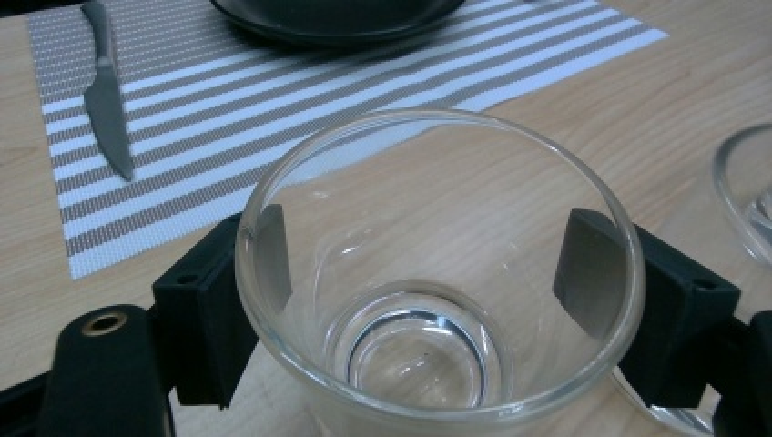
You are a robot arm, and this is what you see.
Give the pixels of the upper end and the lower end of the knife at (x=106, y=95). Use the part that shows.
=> (x=97, y=1) and (x=114, y=180)
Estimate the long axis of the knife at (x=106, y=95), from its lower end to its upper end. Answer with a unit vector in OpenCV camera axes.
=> (-0.43, -0.74, 0.52)
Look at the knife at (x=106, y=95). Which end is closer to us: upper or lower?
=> Lower.
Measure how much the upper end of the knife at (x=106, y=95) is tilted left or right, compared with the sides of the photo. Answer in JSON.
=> {"direction": "left", "degrees": 6}
